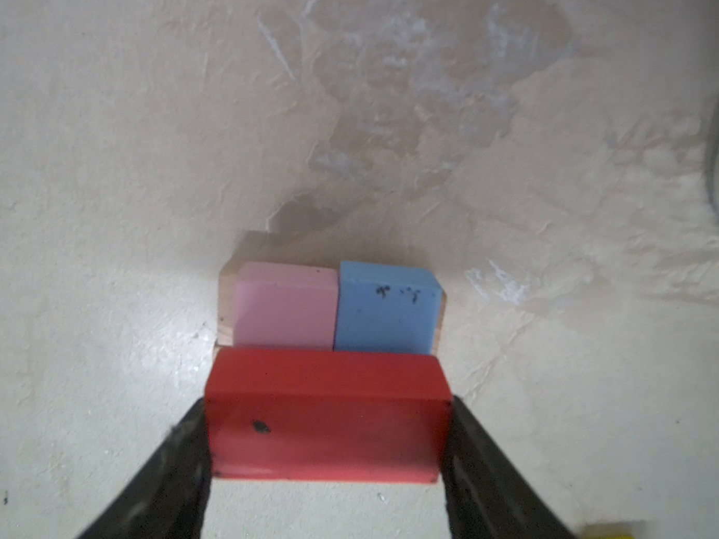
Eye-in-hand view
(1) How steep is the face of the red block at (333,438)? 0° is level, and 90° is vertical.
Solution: 1°
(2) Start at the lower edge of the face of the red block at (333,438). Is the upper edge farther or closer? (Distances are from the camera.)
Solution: closer
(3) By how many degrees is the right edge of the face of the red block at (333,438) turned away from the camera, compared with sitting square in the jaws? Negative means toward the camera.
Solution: 1
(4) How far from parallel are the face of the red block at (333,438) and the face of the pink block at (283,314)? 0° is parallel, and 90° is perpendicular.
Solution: 3°
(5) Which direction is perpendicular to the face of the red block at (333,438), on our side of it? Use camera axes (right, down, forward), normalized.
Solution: x=0.11, y=0.36, z=-0.93
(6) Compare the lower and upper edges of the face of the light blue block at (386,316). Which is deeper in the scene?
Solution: the lower edge
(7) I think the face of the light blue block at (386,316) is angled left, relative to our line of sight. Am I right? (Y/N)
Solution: N
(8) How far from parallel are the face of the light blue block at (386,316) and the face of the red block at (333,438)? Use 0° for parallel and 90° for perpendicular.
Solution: 2°
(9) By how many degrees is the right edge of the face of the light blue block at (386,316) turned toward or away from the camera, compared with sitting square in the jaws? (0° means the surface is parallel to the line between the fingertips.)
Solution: 0°
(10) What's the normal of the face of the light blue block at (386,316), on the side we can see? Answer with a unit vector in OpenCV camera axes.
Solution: x=0.09, y=0.33, z=-0.94
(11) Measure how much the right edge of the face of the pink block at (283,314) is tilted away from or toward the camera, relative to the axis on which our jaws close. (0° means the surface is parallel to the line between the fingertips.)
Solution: 0°
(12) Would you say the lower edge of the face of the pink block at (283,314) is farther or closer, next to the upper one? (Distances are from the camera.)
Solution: farther
